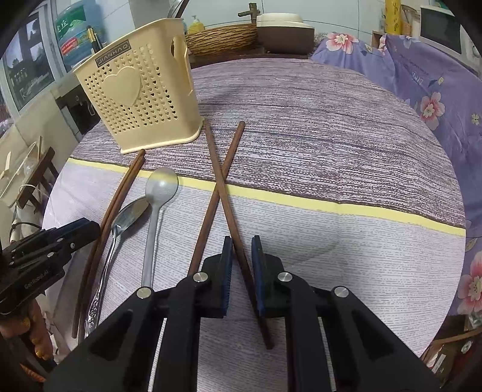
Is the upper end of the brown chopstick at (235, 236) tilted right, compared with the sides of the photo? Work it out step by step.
Ends: upper (205, 121); lower (270, 349)
Result: No.
